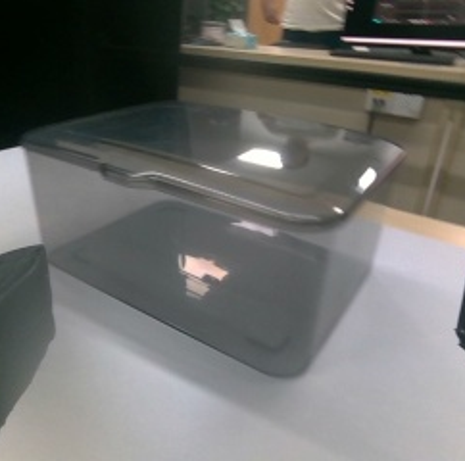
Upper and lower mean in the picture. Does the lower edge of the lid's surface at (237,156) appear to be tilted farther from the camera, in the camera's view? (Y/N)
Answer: N
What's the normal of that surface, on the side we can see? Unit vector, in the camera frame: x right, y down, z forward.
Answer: x=0.05, y=-0.88, z=-0.47
